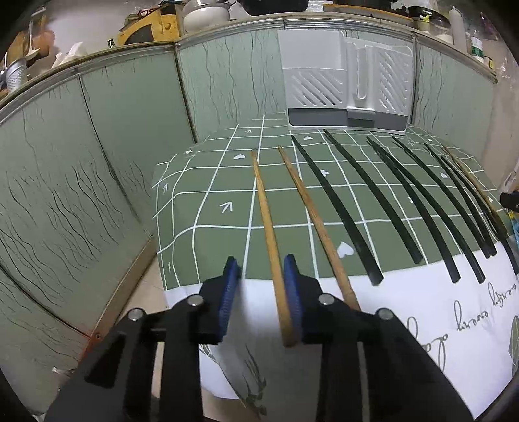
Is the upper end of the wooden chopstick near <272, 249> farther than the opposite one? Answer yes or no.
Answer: Yes
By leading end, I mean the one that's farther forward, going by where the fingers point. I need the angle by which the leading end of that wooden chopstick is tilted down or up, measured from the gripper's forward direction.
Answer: 27° up
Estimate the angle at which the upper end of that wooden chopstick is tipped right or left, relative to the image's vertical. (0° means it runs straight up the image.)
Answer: 11° left
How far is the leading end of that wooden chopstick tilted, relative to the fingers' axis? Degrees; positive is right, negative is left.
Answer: -6
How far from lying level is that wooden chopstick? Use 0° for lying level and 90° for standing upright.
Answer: 1°
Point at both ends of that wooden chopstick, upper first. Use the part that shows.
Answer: <253, 150> and <289, 346>
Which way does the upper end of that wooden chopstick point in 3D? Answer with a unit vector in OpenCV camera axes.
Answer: x=-0.10, y=-0.65, z=0.75
